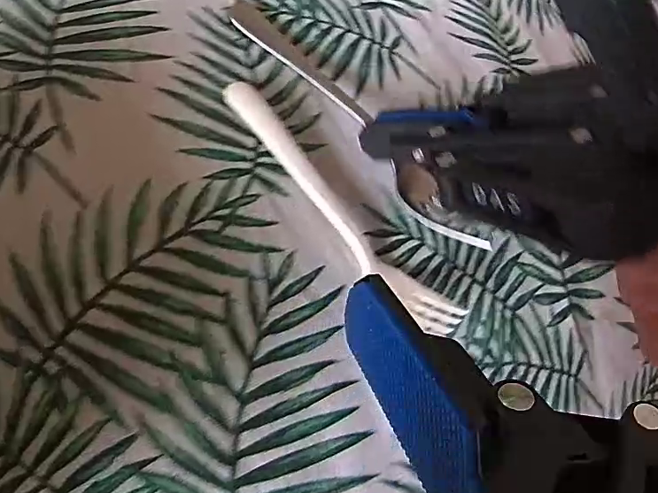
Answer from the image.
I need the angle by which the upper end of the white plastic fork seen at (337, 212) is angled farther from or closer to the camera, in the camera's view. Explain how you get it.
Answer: Ends: upper (226, 86); lower (441, 341)
Axis, lower to upper (right, down, forward): [-0.65, -0.76, -0.06]
Result: 1° closer
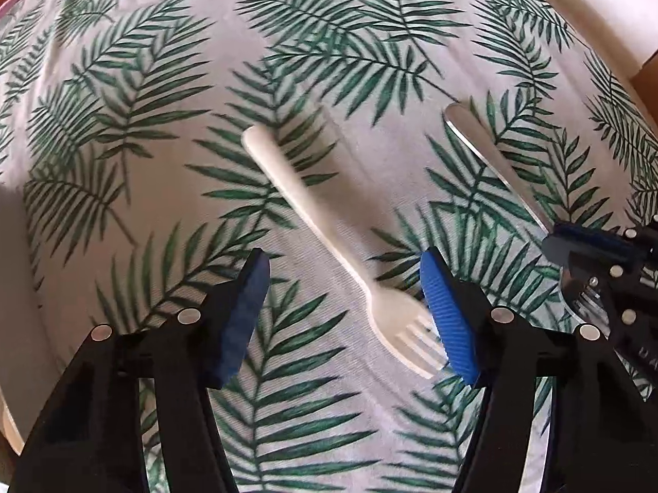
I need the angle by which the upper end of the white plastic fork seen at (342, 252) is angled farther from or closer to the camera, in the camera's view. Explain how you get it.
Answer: Ends: upper (248, 127); lower (443, 370)
Axis, lower to upper (right, down, forward): [-0.62, -0.79, 0.05]
Result: 1° farther
